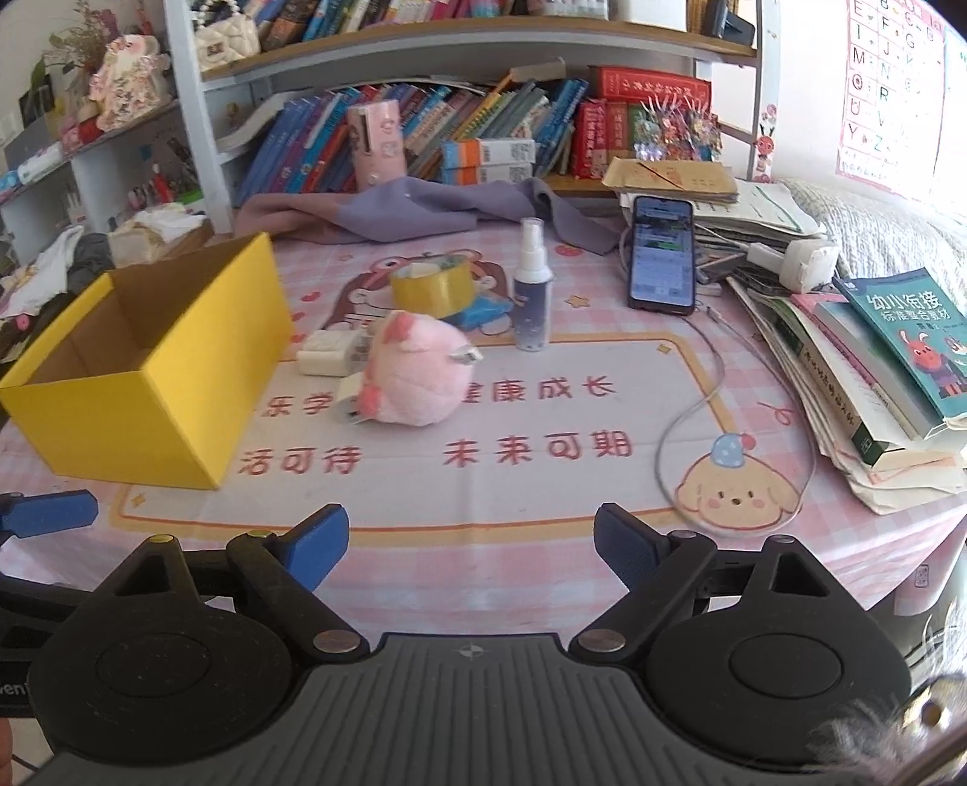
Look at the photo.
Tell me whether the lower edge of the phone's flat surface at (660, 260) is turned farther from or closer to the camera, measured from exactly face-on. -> Closer to the camera
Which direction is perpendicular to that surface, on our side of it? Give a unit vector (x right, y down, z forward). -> (-0.23, -0.32, -0.92)
